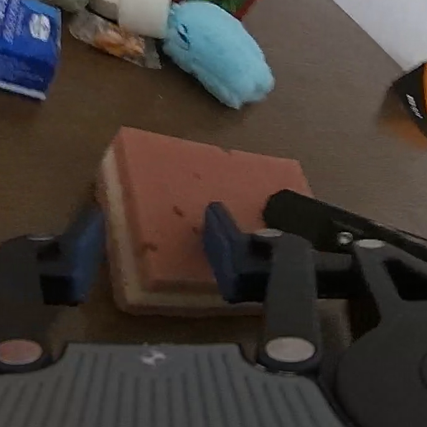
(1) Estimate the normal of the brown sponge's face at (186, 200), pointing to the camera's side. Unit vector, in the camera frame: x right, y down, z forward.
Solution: [0.46, -0.54, -0.71]
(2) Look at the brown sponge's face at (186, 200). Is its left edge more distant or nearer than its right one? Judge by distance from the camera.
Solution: Nearer
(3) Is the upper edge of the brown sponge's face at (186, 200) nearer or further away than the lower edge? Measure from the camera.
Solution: Further away
